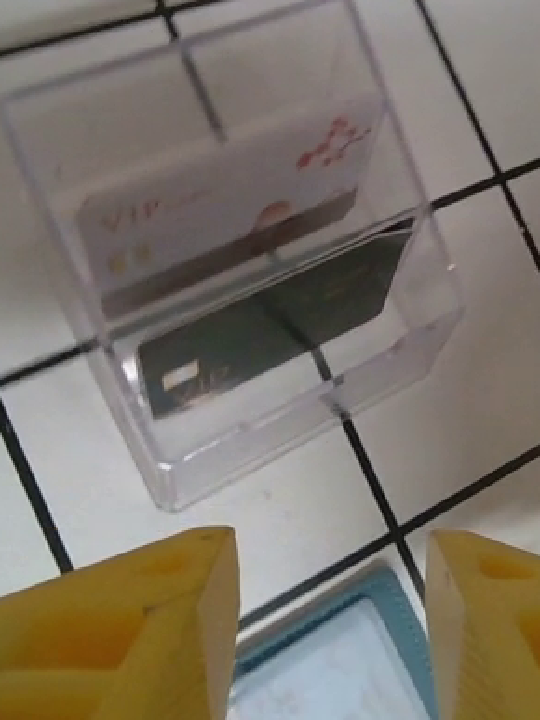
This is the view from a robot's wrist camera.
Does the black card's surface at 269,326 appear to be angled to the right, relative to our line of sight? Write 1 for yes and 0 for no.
1
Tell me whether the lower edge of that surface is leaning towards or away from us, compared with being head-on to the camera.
Away
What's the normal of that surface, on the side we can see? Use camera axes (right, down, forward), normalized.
(0.50, 0.77, -0.39)
